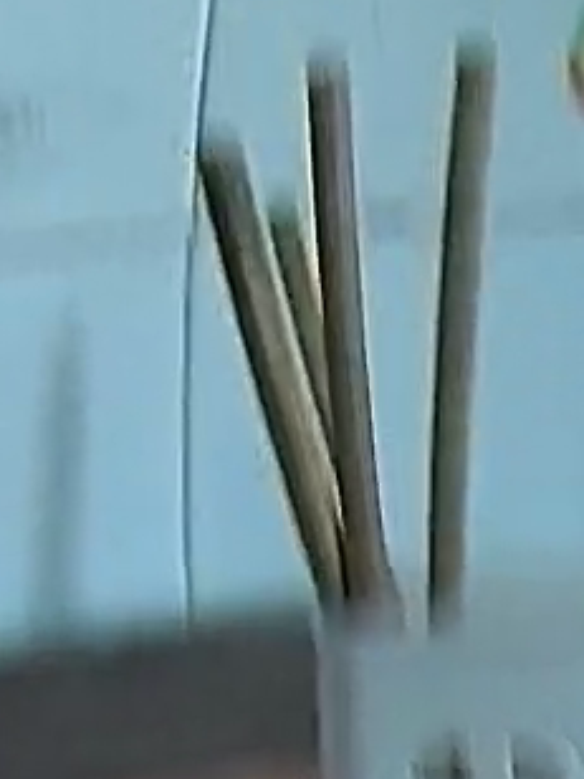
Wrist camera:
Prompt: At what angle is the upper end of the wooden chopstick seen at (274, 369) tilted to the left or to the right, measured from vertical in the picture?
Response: To the left by 16 degrees

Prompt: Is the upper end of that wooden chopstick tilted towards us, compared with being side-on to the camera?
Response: Yes

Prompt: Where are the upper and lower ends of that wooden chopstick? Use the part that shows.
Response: (211, 136) and (346, 603)

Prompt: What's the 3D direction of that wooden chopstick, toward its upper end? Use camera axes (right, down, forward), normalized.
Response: [-0.30, -0.91, -0.30]

